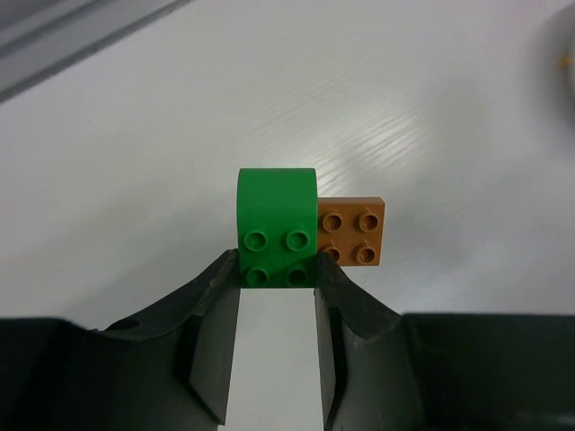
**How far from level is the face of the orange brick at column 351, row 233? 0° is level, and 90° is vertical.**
15°.

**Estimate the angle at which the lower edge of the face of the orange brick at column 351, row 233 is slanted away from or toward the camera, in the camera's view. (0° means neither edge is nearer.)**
18° away.

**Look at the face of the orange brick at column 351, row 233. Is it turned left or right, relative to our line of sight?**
Right.

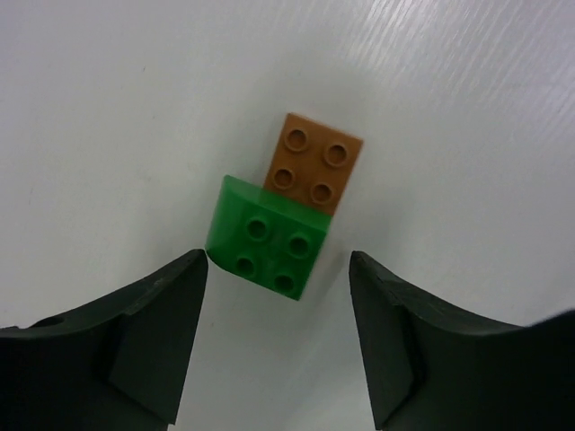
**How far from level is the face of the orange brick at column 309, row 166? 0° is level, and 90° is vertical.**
5°.

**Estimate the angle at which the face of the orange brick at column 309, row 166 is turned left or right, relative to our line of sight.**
3° left.

